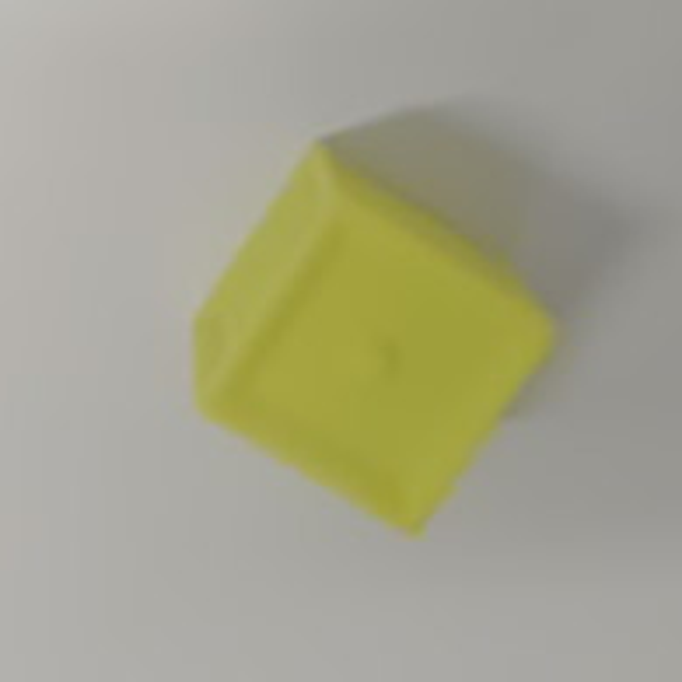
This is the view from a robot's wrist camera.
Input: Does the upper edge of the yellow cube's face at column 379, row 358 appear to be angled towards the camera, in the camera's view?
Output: Yes.
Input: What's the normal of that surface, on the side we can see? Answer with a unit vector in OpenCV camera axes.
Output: [0.11, 0.26, -0.96]
